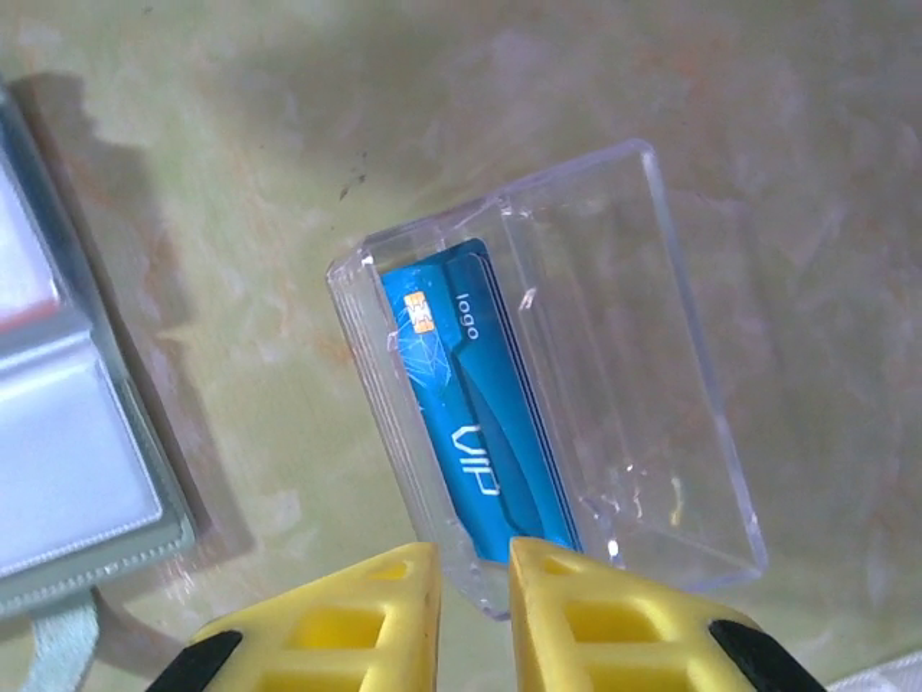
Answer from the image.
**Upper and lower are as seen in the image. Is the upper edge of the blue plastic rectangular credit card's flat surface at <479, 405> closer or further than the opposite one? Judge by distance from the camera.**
closer

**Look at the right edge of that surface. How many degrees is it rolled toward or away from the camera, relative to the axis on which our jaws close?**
38 deg toward

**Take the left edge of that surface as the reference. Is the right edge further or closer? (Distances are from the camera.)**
closer

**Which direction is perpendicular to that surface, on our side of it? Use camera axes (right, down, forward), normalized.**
(-0.63, 0.29, -0.72)

